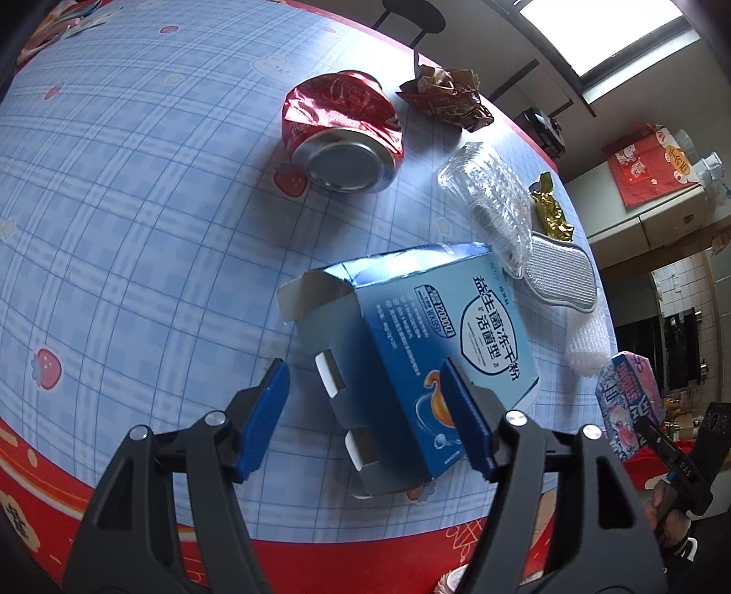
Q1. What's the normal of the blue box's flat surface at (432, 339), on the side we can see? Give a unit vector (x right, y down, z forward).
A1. [0.43, -0.32, -0.85]

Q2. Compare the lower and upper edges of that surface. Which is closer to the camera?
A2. lower

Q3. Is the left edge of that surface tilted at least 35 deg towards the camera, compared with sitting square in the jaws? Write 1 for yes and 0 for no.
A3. 0

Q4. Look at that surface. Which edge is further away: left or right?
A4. right

